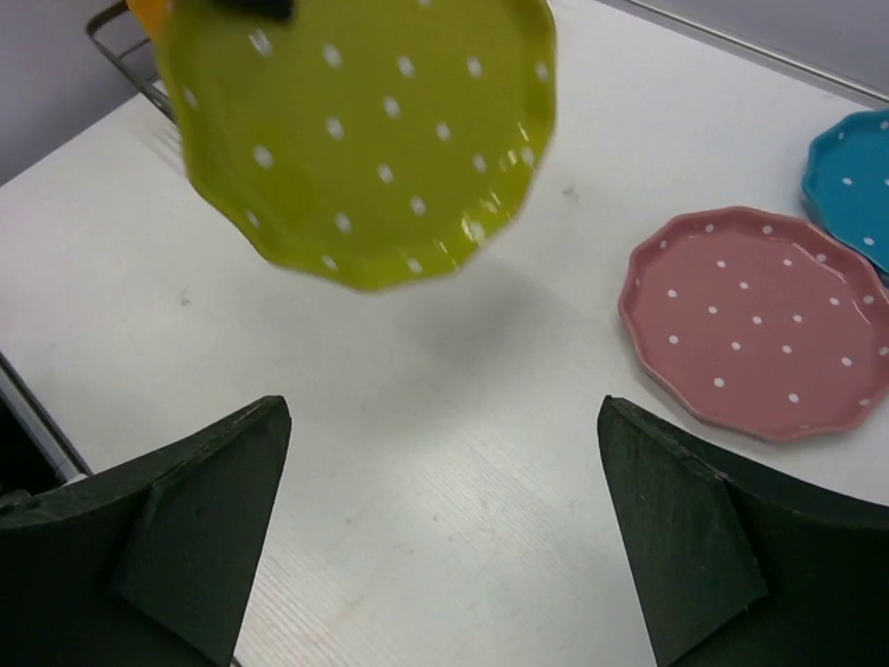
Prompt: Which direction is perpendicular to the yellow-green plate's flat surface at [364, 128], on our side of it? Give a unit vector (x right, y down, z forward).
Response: (0.46, 0.39, -0.79)

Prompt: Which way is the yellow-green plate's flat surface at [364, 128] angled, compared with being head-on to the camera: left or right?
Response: Right.

